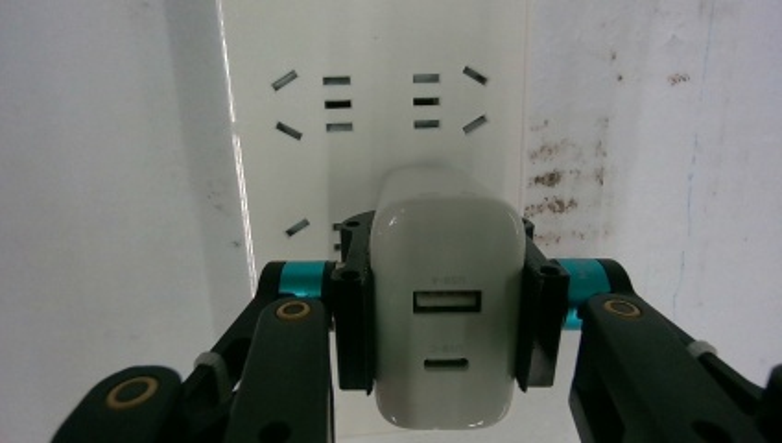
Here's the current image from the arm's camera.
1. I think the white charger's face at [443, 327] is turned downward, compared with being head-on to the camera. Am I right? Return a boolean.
true
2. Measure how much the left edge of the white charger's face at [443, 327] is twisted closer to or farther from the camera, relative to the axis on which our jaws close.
1 degree closer to the camera
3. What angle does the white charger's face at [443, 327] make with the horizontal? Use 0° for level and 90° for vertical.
3 degrees
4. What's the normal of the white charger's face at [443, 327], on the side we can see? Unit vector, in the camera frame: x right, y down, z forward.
x=0.03, y=0.24, z=-0.97
